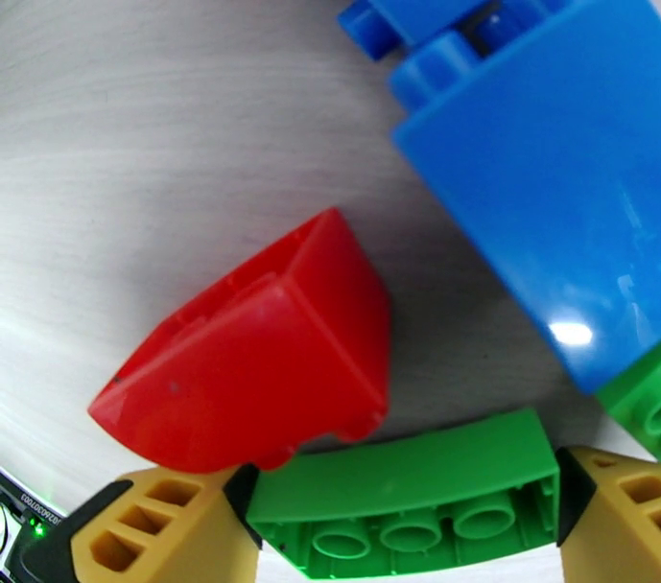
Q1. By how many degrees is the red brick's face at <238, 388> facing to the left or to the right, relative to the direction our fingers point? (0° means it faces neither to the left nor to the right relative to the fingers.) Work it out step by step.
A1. Normal (right, down, forward): (-0.12, 0.40, -0.91)
Fingers: (0.14, -0.48, 0.87)
Result: to the right by 1 deg

